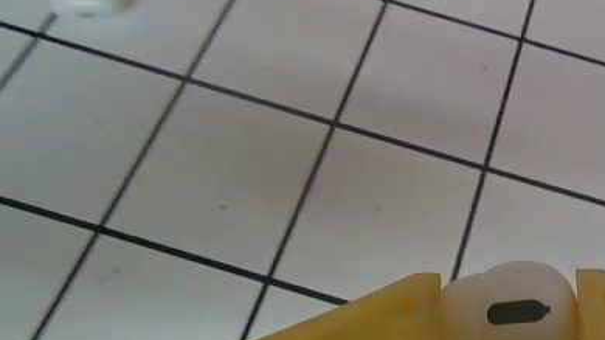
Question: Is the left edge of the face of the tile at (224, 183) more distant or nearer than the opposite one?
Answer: More distant

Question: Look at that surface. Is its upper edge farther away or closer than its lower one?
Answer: Farther away

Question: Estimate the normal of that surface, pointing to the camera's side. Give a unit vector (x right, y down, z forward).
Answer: [-0.15, -0.33, -0.93]

